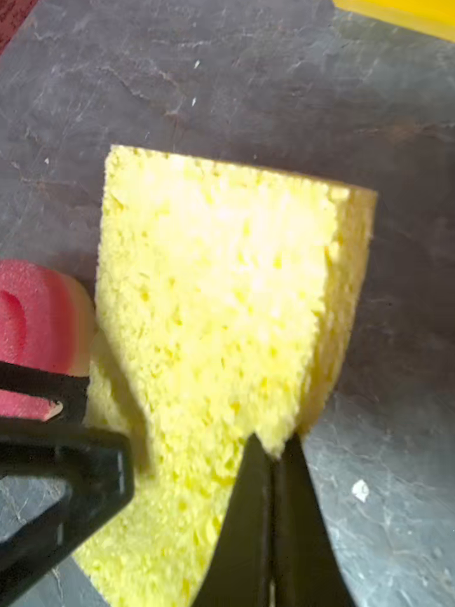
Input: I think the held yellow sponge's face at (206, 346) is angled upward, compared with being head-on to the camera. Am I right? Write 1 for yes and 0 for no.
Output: 0
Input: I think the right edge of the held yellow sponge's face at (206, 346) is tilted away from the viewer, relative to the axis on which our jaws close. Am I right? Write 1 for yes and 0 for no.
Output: 0
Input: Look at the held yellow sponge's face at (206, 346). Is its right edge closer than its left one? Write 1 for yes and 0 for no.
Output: 1
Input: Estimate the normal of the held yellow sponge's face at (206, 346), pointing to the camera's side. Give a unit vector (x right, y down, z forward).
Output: x=-0.68, y=0.13, z=-0.72
